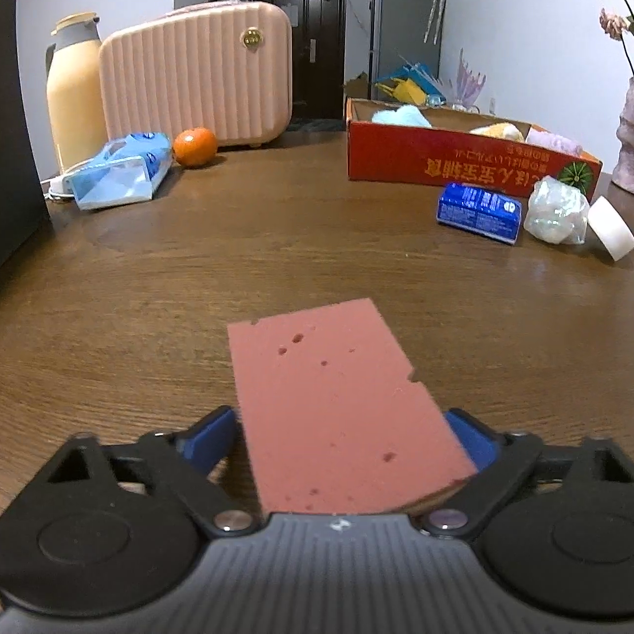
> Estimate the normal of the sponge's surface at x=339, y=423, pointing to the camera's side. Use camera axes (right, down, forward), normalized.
x=-0.04, y=-0.75, z=-0.66
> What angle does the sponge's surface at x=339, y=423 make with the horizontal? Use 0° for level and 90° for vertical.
1°.
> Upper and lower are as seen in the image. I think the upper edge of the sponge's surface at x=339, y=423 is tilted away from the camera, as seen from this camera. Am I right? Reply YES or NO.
YES
